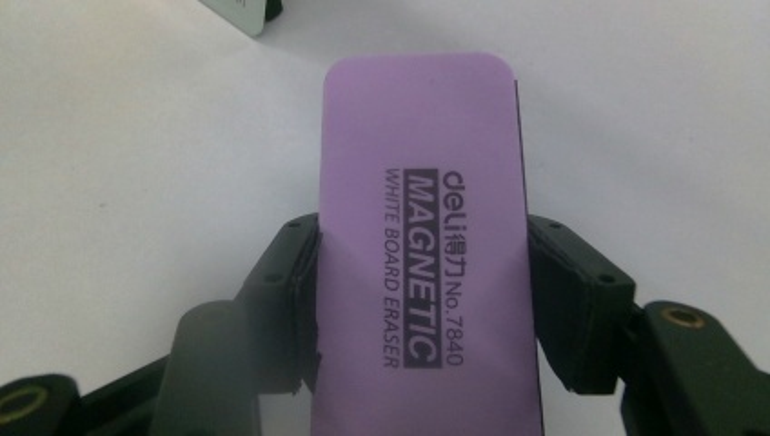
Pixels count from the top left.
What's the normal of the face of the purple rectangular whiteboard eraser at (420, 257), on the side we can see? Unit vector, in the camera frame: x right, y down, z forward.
x=-0.07, y=-0.18, z=-0.98
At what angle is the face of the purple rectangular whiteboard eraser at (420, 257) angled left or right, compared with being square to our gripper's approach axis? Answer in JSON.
{"direction": "left", "degrees": 5}
